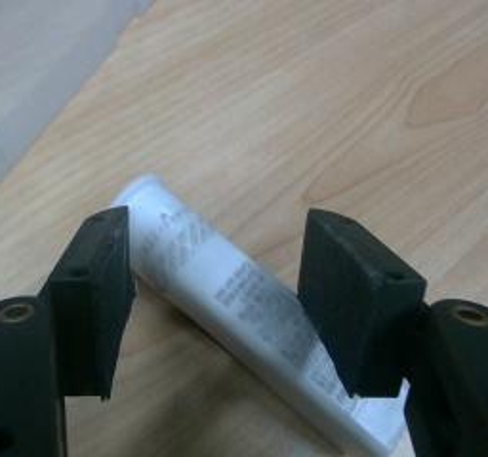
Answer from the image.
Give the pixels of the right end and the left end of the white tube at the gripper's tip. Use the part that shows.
<387, 455> and <123, 192>
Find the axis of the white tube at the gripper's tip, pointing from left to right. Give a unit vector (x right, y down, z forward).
[0.72, 0.67, -0.16]
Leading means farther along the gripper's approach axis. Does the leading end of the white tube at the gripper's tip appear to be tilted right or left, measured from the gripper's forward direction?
left
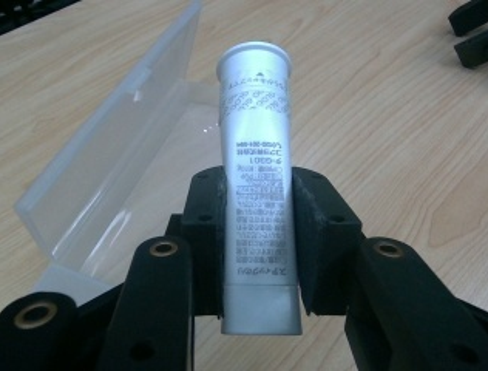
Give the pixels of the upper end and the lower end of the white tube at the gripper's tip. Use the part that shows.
<249, 42> and <264, 334>
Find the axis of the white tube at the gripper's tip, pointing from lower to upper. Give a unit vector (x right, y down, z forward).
[-0.03, -0.93, 0.37]
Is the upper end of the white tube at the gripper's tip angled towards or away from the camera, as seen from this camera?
away
